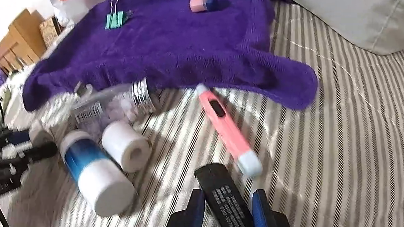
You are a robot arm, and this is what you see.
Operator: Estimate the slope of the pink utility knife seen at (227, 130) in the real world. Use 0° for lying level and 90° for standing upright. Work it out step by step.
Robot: Ends: upper (198, 85); lower (256, 176)
Axis, lower to upper (right, down, forward): (-0.40, -0.68, 0.61)
Up: (-0.23, -0.56, -0.79)
Result: 1°
